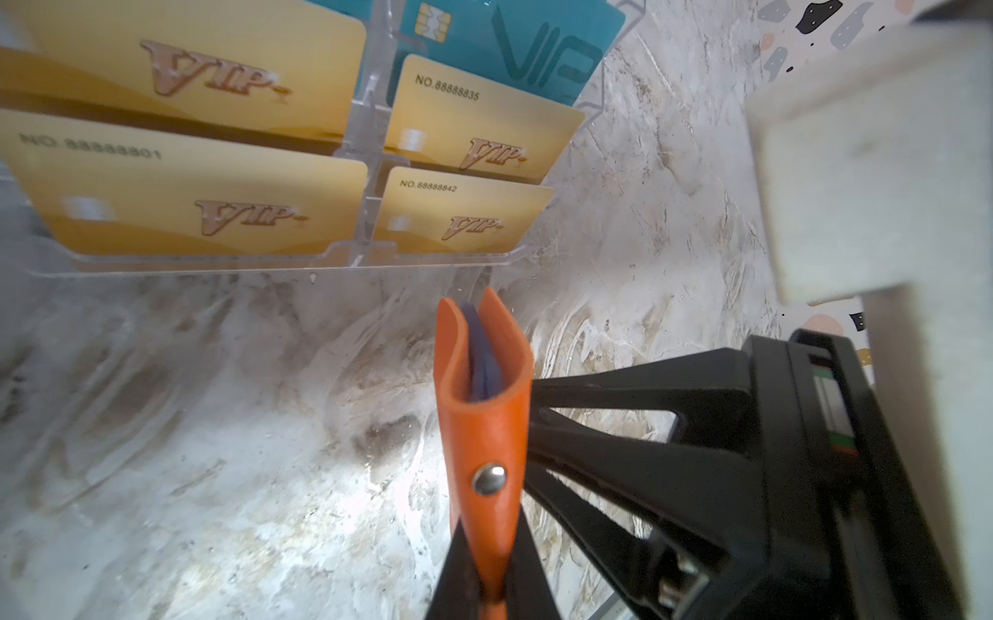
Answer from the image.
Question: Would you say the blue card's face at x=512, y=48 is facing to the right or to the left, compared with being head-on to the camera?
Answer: Right

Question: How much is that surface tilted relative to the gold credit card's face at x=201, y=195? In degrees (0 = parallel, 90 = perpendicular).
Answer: 1 deg

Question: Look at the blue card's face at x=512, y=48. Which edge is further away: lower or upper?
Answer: Lower

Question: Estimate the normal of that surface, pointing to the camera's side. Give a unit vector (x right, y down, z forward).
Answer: [0.38, 0.84, -0.39]

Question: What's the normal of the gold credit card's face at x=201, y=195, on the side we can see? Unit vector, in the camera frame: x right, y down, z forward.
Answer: [0.37, 0.85, -0.39]

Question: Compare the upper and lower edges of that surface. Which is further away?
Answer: Lower

